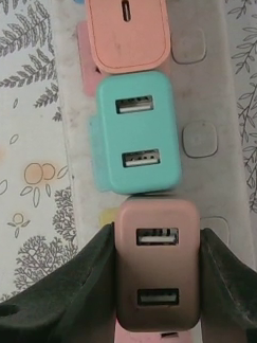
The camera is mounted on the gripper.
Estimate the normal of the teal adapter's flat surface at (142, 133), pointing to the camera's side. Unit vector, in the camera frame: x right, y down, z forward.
[-0.05, -0.10, -0.99]
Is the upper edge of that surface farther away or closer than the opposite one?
farther away
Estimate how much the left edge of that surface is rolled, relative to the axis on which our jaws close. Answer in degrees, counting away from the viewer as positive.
-2
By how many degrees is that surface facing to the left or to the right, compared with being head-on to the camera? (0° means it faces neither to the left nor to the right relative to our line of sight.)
left by 1 degree
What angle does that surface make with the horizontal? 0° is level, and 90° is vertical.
5 degrees
